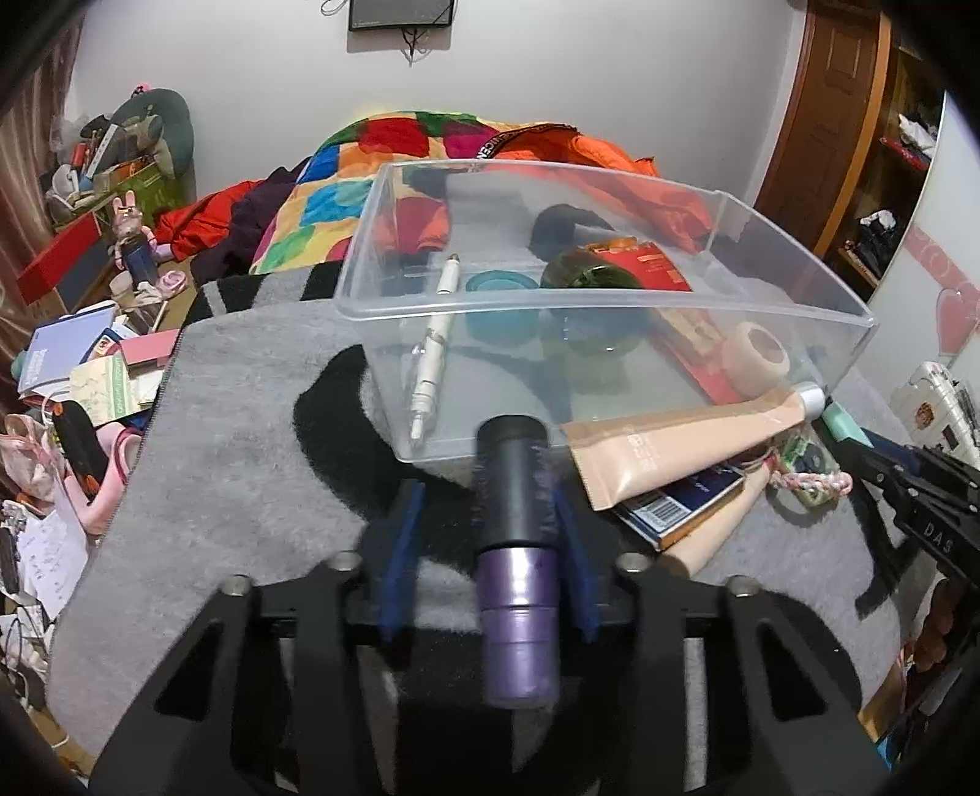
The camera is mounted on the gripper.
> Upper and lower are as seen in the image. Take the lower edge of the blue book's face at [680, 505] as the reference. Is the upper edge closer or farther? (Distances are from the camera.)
farther
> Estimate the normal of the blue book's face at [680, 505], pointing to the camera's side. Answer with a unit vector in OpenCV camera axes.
[-0.09, -0.76, -0.65]
